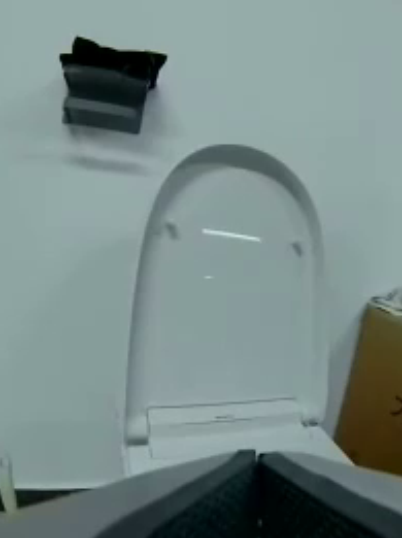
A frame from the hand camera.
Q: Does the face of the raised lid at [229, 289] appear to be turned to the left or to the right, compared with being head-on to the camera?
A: right
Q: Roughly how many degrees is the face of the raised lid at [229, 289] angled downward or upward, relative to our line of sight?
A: up by 1°
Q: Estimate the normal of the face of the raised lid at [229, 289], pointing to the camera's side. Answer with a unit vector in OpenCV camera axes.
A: [0.25, -0.08, -0.97]
